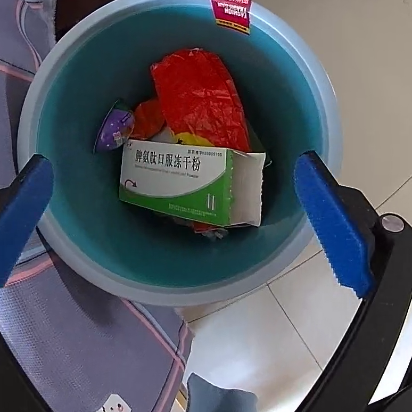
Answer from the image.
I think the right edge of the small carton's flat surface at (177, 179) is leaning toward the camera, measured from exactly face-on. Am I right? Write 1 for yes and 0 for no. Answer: 1
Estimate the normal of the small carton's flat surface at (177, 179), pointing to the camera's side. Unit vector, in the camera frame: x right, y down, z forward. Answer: x=-0.58, y=0.16, z=-0.80
